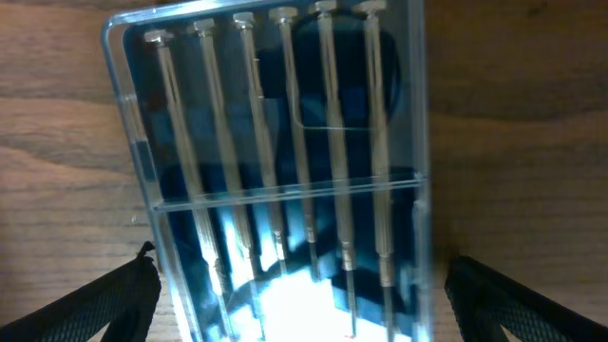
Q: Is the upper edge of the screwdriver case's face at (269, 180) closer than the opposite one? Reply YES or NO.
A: YES
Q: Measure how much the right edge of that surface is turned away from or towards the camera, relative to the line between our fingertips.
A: towards by 2°
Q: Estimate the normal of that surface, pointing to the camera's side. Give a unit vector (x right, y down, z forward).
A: x=-0.04, y=0.24, z=-0.97
